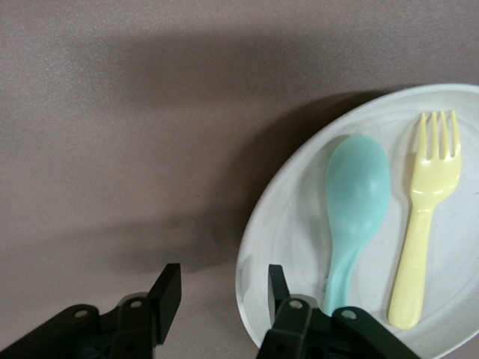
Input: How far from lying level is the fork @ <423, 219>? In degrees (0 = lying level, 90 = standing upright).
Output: 4°
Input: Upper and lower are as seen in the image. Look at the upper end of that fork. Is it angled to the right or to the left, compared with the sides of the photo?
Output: to the right
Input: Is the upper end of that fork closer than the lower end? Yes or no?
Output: yes
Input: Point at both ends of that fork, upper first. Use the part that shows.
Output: <448, 110> and <398, 327>
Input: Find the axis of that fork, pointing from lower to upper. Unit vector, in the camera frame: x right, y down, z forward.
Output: [-0.07, -0.91, -0.40]
